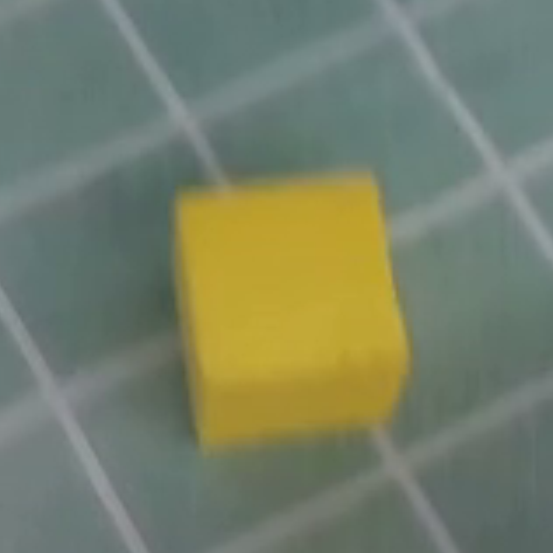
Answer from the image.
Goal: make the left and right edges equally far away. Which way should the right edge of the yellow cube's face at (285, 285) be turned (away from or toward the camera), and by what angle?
turn it 3° toward the camera

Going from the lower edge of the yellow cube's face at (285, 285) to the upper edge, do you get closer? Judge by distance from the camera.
nope

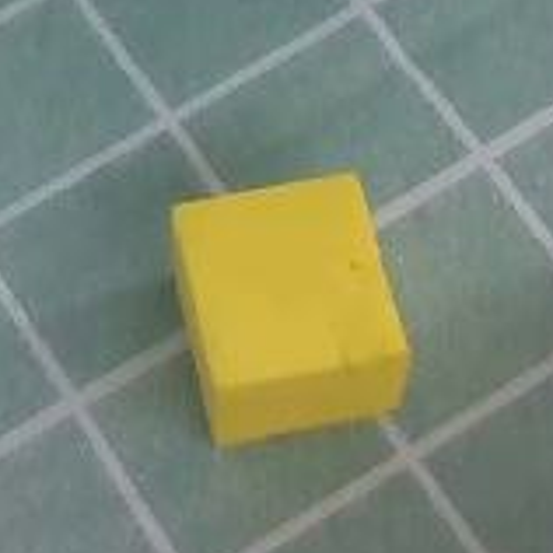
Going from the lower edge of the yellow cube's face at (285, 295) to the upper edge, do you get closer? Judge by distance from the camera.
nope

